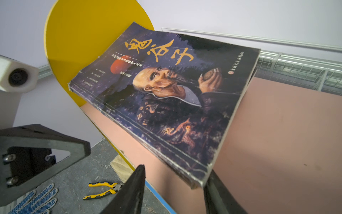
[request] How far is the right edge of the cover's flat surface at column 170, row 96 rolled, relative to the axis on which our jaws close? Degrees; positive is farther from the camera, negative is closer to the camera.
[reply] -12
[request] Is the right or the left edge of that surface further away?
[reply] The left edge
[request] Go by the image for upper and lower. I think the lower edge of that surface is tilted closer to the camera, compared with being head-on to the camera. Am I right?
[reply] Yes
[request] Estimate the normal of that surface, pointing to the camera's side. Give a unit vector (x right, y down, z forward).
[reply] x=-0.22, y=-0.56, z=-0.80
